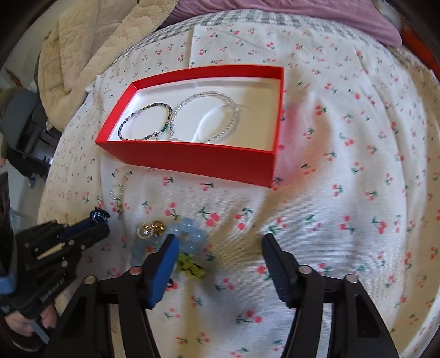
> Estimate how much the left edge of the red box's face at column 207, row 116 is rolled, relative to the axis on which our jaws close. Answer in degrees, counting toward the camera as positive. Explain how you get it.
Normal (right, down, forward): [-0.26, -0.28, -0.92]
Line between the fingertips: [1.00, 0.00, 0.00]
Result: -15
